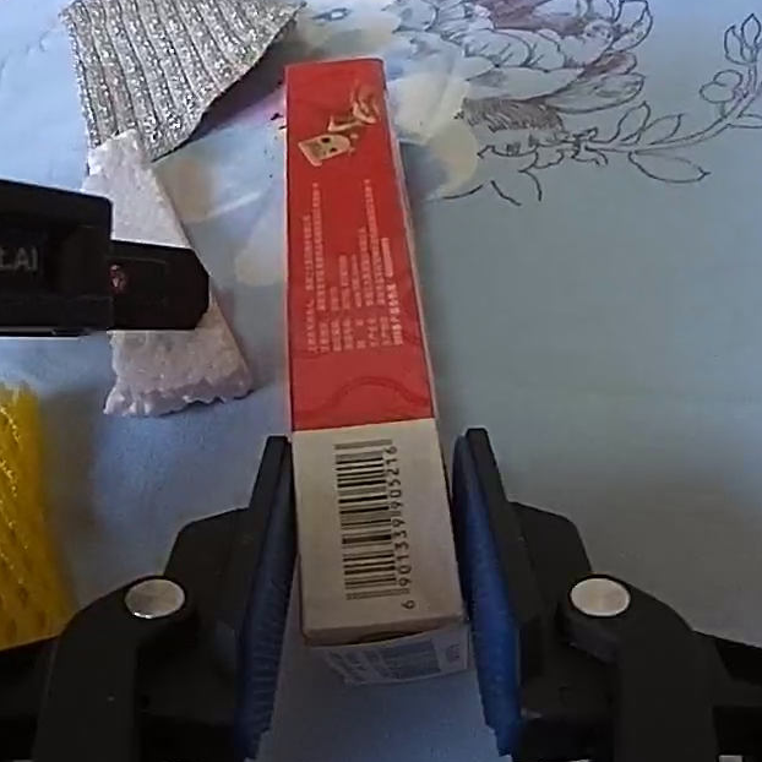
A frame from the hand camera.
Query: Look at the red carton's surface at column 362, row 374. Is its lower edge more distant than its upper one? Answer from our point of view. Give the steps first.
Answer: Normal (right, down, forward): (-0.10, -0.48, -0.87)
Result: No.
